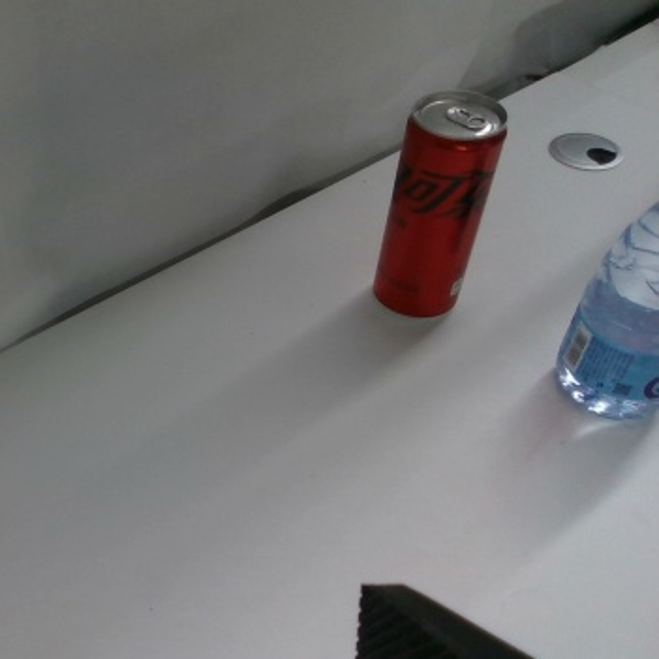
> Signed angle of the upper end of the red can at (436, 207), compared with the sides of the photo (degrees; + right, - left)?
15
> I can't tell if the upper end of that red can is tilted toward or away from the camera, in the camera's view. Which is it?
Toward the camera.
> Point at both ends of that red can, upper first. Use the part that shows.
(467, 92) and (408, 315)
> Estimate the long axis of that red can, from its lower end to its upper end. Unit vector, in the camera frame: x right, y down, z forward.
[0.12, -0.74, -0.67]
